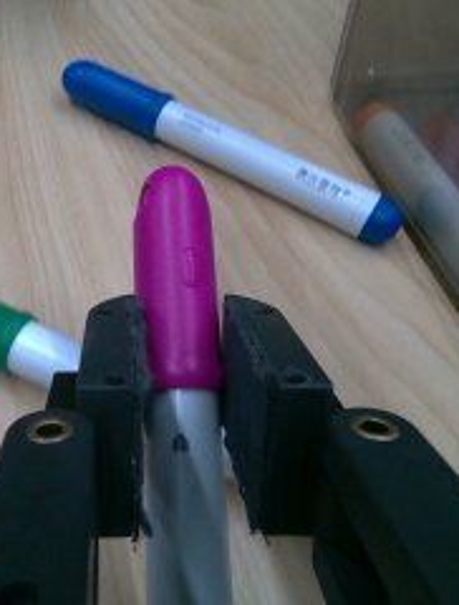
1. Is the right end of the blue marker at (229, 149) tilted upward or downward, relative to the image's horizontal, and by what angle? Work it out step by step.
Ends: right (398, 229); left (64, 72)
Result: 25° down
